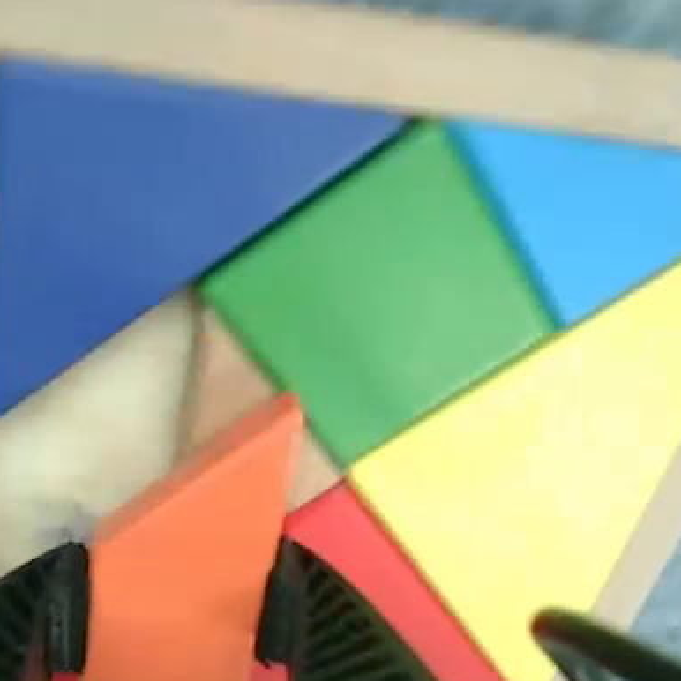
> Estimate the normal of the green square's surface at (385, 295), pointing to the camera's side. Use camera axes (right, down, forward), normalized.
(0.26, 0.39, -0.88)
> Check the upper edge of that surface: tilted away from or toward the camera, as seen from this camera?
toward
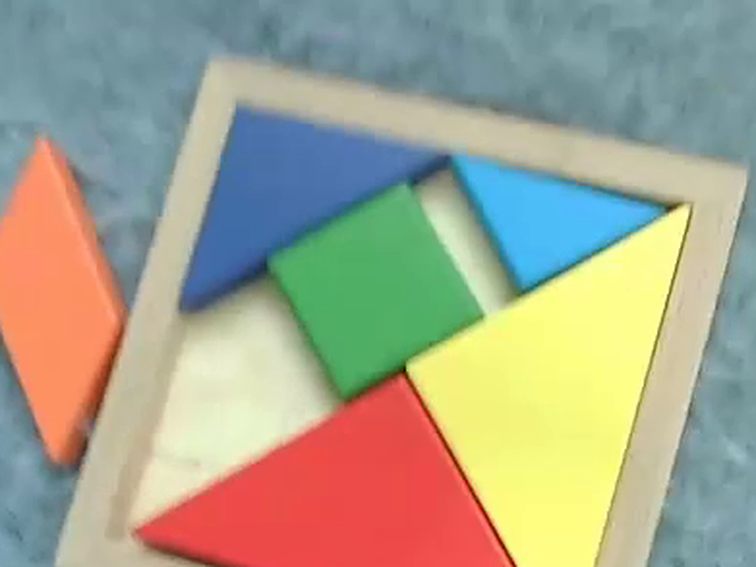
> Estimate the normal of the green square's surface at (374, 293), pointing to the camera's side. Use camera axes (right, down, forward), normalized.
(-0.20, -0.30, -0.93)
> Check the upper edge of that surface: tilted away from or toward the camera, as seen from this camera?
away
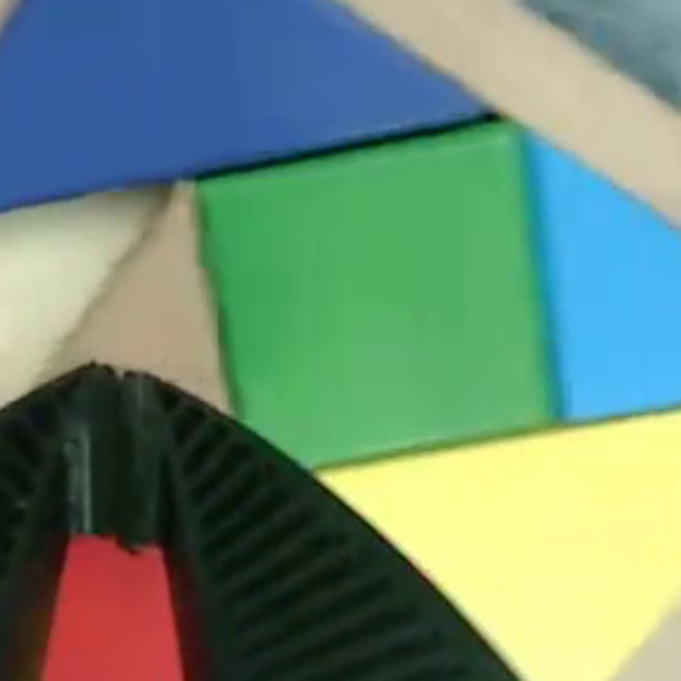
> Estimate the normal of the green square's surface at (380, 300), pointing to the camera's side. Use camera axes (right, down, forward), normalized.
(0.11, 0.36, -0.93)
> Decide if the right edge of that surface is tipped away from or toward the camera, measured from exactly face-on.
away
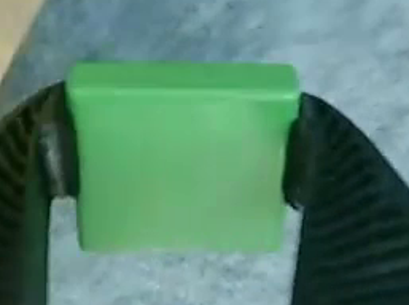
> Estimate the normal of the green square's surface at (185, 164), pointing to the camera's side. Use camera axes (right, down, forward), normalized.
(0.01, 0.57, -0.82)
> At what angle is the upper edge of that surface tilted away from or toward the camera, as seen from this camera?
toward by 36 degrees
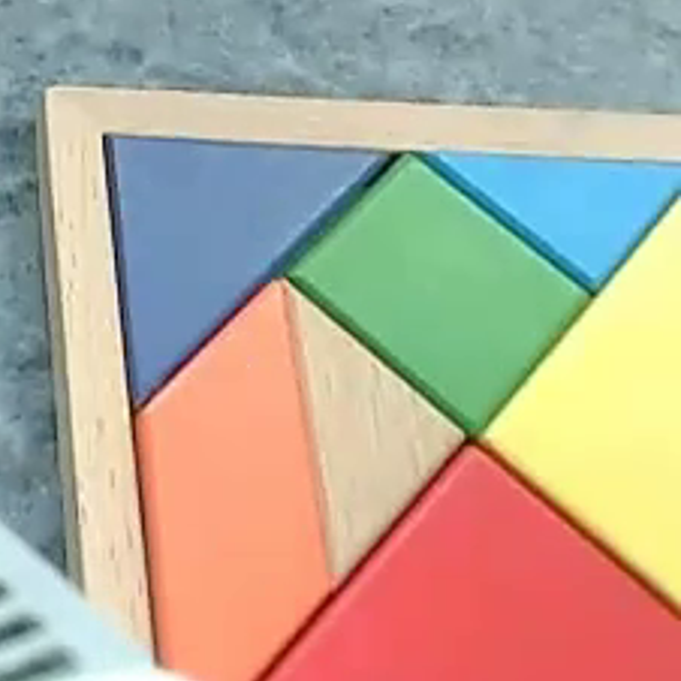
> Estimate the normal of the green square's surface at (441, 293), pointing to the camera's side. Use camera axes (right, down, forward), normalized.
(0.39, -0.39, -0.83)
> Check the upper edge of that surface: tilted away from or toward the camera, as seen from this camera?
away
